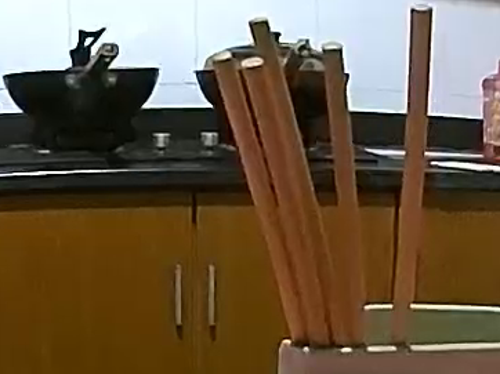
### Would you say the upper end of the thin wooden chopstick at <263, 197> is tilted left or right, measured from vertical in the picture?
Left.

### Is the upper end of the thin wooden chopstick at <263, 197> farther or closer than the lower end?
Closer.

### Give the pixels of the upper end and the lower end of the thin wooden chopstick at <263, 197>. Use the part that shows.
<222, 52> and <300, 343>

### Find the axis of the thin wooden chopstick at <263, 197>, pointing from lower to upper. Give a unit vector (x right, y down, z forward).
x=-0.22, y=-0.82, z=-0.52

